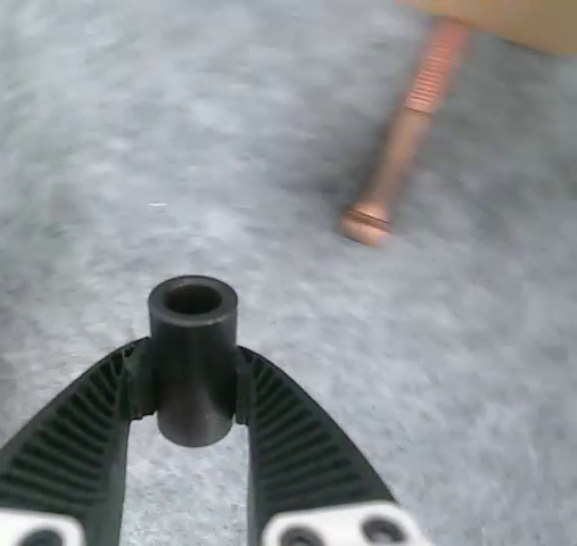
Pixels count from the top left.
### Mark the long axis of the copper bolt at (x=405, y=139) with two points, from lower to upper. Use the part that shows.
(x=361, y=242) and (x=456, y=20)

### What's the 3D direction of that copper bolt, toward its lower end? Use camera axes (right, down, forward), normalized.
(-0.38, 0.92, 0.02)

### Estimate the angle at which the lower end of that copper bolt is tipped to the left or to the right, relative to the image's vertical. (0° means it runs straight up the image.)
23° left

